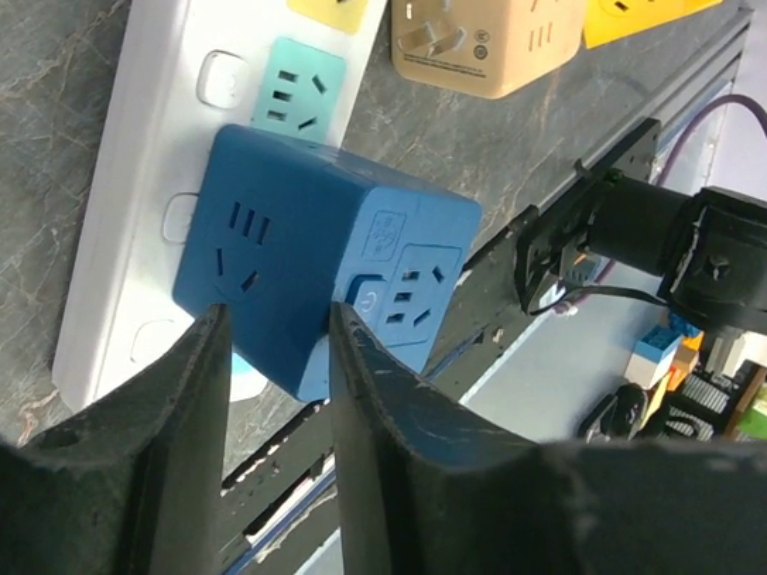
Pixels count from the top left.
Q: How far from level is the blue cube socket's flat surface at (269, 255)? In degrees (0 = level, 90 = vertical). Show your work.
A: Normal (right, down, forward): (-0.55, 0.00, -0.84)
Up: (0.75, 0.41, -0.52)
Result: 89°.
